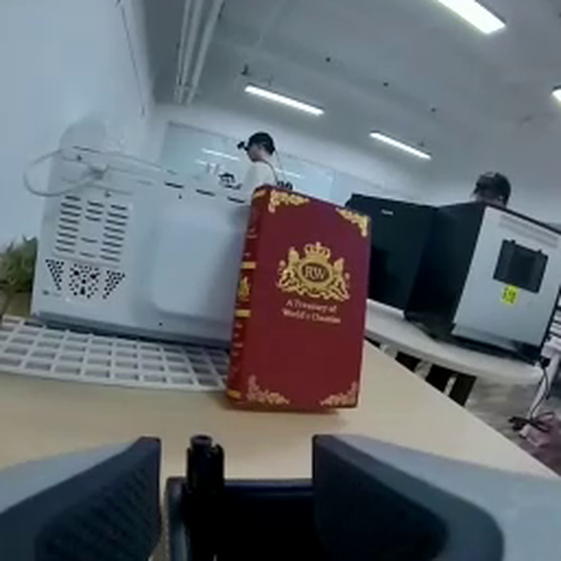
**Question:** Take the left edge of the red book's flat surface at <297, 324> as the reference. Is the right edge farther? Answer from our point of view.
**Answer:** Yes

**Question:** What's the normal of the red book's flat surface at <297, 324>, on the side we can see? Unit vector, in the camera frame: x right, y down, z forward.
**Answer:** [0.39, -0.14, -0.91]

